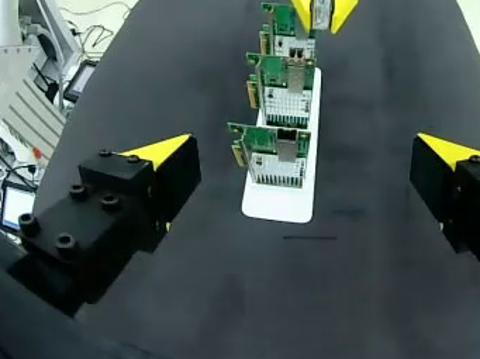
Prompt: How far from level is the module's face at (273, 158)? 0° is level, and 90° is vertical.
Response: 88°

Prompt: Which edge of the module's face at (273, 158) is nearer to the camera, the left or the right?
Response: the right edge

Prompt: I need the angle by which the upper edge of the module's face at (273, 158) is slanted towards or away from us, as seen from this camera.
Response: towards us by 66°

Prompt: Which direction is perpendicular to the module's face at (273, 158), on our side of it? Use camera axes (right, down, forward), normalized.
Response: (-0.18, 0.93, -0.32)

